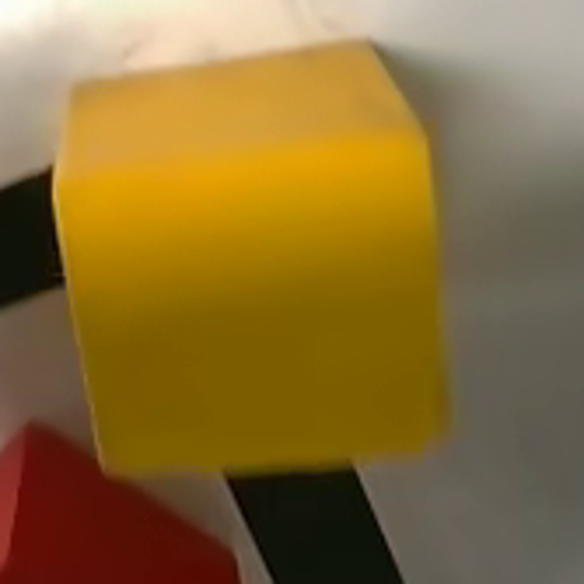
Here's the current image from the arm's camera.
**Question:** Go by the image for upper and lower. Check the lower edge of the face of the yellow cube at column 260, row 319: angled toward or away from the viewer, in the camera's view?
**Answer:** away

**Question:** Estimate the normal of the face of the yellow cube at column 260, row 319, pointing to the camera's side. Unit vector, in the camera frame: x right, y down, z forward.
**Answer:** [0.10, 0.39, -0.91]

